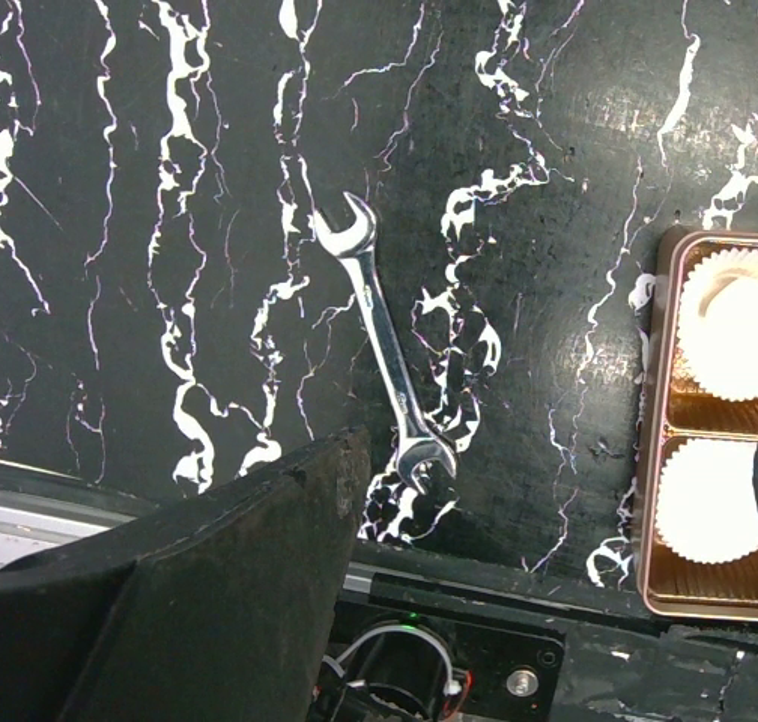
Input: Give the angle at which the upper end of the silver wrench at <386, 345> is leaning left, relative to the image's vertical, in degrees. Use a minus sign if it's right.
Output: 18
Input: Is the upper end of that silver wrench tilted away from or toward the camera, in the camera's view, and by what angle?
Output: 10° toward.
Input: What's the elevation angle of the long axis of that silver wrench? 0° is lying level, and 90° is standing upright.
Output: 0°.
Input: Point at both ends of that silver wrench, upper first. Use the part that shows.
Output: <337, 195> and <433, 488>
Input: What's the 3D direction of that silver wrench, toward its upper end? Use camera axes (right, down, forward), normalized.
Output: (-0.30, -0.94, -0.18)
